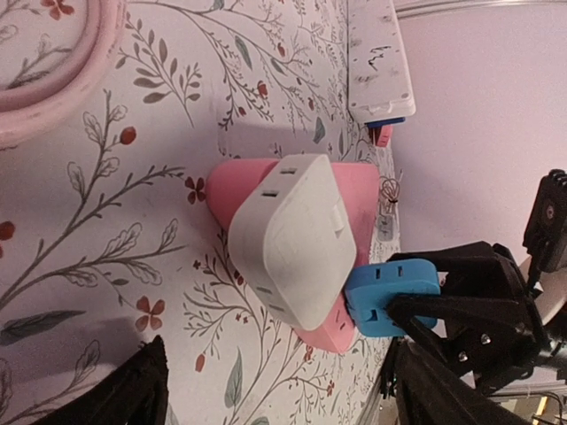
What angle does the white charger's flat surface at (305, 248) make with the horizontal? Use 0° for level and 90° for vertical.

13°.

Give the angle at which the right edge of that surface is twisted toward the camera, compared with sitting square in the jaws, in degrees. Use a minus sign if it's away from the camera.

-52

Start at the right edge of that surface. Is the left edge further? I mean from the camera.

No.

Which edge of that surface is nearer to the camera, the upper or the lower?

Upper.

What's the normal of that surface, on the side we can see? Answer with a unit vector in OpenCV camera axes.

[0.79, 0.11, -0.61]

